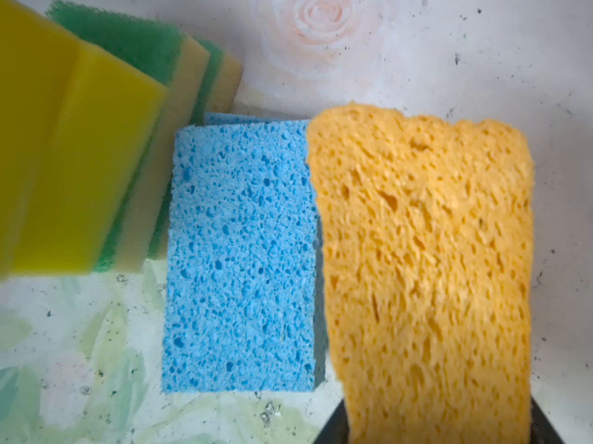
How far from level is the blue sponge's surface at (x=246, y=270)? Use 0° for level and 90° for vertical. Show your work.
Normal (right, down, forward): [-0.48, -0.09, -0.87]
Up: [-0.46, -0.10, -0.88]
Result: 1 degree.
